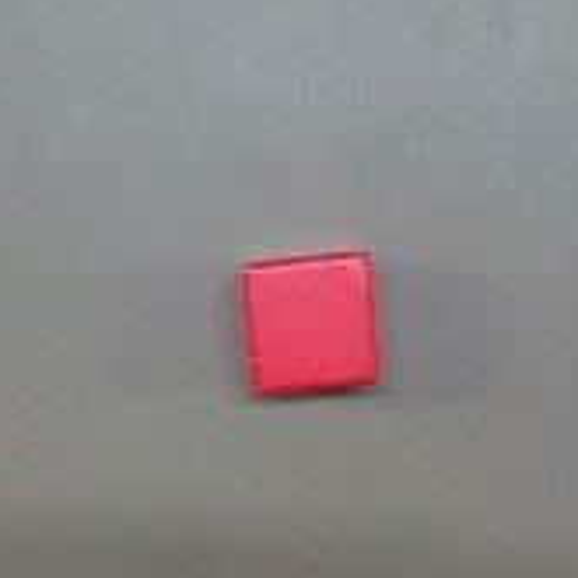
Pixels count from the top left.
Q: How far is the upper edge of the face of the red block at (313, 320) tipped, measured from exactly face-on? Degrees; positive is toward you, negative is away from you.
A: 5
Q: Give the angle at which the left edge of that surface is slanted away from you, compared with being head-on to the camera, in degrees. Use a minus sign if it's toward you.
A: 0
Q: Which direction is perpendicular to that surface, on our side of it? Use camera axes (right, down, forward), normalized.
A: [-0.02, 0.07, -1.00]
